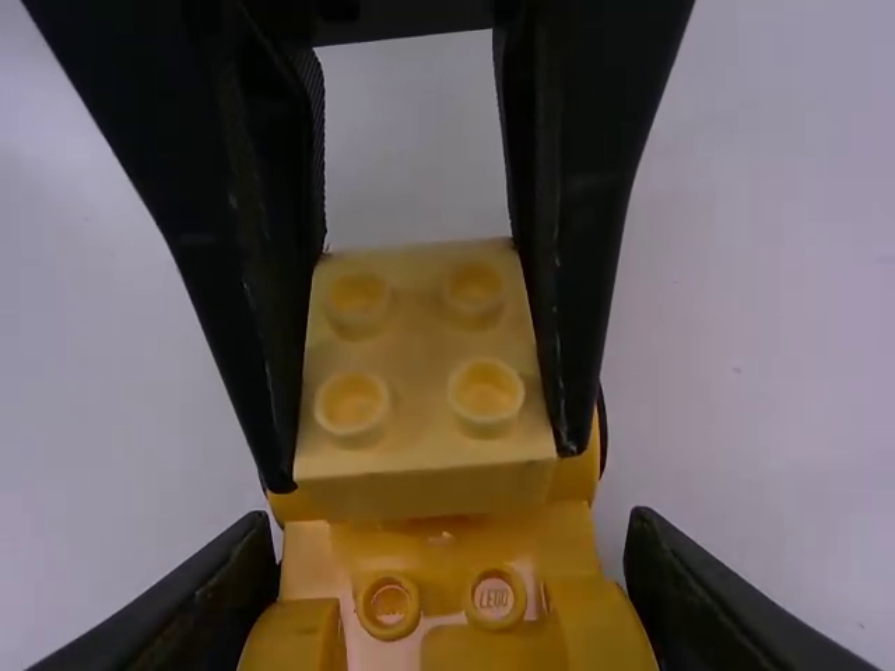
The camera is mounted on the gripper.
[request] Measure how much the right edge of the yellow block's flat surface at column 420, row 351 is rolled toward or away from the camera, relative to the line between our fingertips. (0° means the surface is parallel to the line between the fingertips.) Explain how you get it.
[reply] Normal (right, down, forward): [-0.02, -0.48, -0.88]
Line between the fingertips: [1.00, -0.01, -0.01]
Result: 0 degrees.
